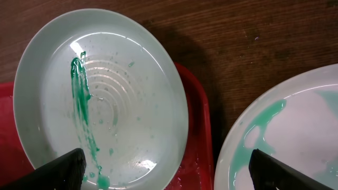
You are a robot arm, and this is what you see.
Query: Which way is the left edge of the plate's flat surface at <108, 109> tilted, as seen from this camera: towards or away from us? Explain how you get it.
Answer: Normal (right, down, forward): (-0.27, 0.11, -0.96)
Result: Away
